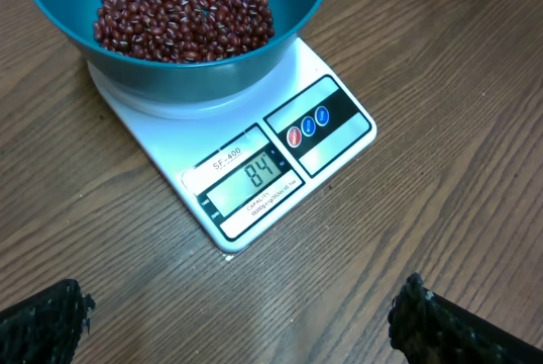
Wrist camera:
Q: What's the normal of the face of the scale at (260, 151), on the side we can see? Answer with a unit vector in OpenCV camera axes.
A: x=0.22, y=-0.24, z=-0.95
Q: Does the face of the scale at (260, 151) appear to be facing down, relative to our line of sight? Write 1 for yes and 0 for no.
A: 0
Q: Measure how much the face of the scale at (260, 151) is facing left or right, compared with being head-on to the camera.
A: 12° right.
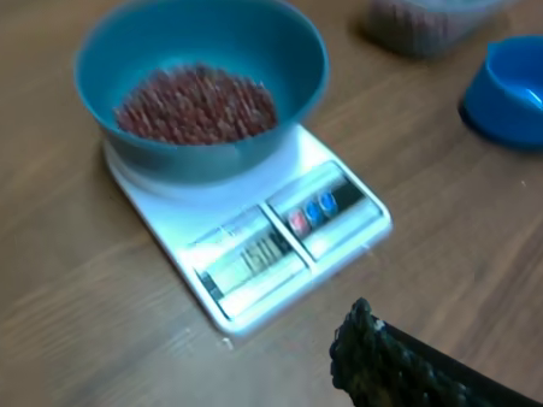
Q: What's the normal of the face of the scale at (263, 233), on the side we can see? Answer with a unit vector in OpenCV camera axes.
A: x=0.22, y=-0.45, z=-0.87
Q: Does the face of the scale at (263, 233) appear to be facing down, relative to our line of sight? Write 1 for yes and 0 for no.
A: 0
